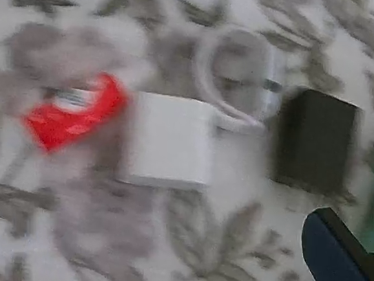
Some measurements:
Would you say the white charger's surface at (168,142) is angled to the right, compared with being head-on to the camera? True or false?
True.
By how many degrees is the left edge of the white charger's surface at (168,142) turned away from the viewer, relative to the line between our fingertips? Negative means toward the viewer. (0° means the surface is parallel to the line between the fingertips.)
-6
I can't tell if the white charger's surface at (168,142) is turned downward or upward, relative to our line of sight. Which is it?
Up.
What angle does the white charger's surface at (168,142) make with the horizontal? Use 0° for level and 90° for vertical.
1°.
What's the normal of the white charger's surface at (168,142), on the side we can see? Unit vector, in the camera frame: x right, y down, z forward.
(0.23, -0.23, -0.95)
